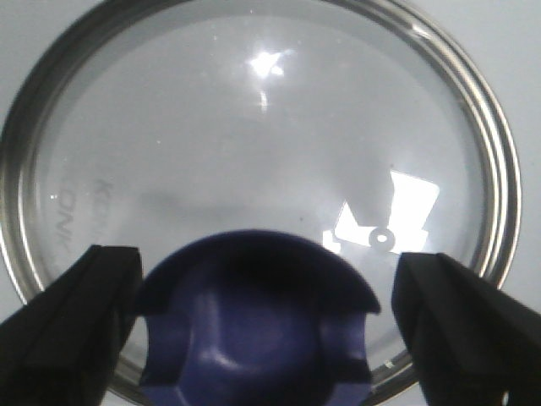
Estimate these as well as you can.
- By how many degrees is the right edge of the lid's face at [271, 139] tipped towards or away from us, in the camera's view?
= 1° away
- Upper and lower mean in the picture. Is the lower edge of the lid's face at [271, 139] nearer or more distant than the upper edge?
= more distant
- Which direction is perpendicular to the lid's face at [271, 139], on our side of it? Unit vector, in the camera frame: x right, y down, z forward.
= (0.01, 0.40, -0.92)
